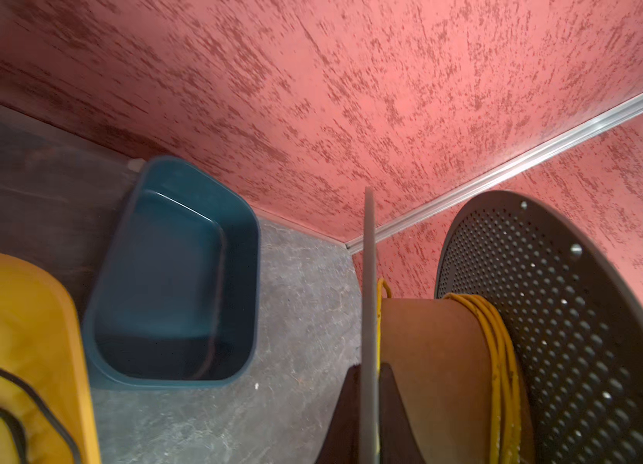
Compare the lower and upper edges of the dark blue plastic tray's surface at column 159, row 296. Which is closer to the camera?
lower

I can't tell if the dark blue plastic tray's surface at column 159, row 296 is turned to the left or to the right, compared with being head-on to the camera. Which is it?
right

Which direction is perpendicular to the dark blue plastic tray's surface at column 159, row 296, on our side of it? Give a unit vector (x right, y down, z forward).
[0.81, -0.39, -0.43]

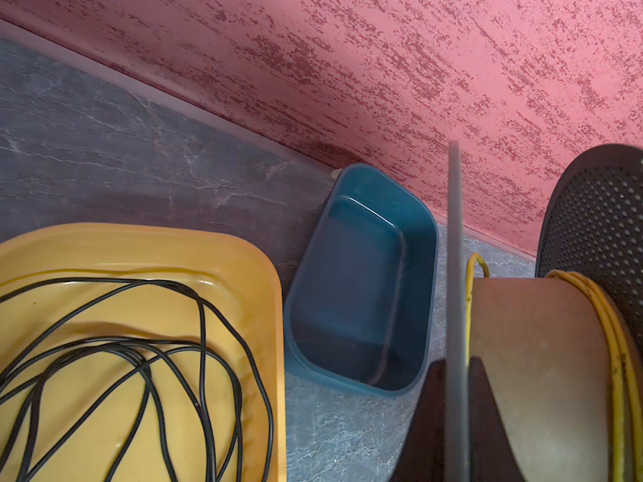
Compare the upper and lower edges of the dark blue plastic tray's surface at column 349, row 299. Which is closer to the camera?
lower

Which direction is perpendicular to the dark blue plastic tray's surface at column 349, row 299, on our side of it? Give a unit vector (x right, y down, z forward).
[0.44, -0.38, -0.81]

